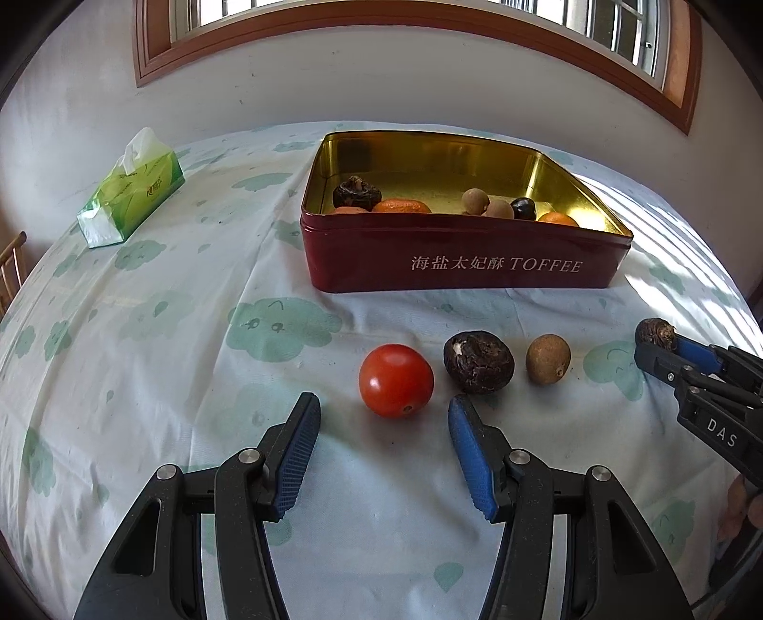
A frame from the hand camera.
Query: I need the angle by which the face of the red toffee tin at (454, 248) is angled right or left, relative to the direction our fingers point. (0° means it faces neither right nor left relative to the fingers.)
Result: 5 degrees right
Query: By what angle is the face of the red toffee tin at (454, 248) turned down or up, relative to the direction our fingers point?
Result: 34 degrees down
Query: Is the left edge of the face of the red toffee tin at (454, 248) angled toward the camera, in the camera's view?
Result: yes
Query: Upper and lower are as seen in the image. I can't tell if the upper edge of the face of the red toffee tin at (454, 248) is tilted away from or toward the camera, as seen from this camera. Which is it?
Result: toward
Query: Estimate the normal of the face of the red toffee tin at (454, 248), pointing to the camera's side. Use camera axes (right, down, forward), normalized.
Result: x=0.07, y=0.72, z=-0.69
